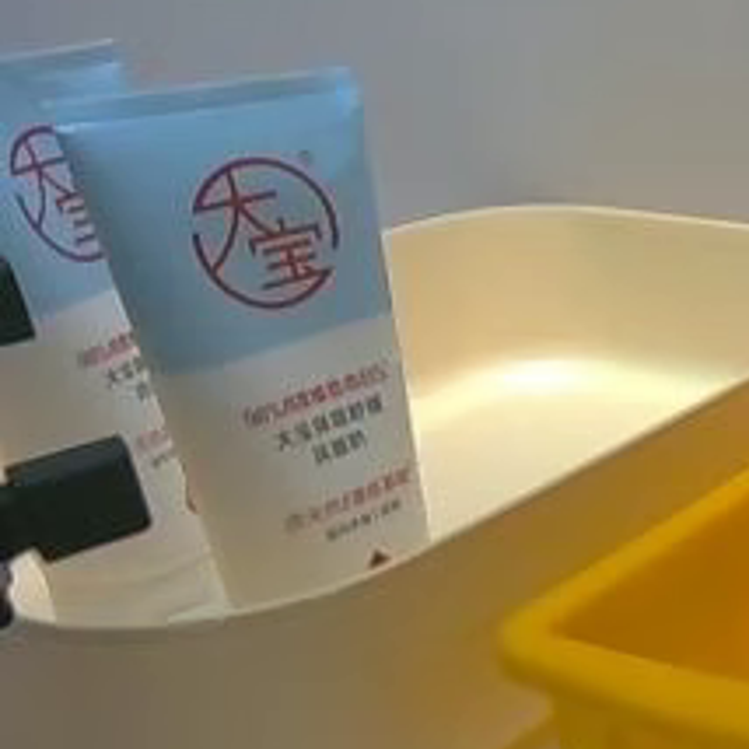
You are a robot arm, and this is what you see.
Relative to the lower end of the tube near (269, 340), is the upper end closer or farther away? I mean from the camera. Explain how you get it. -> Ends: upper (206, 78); lower (329, 588)
Axis, lower to upper (right, down, forward): (-0.16, -0.91, -0.39)
Result: Closer
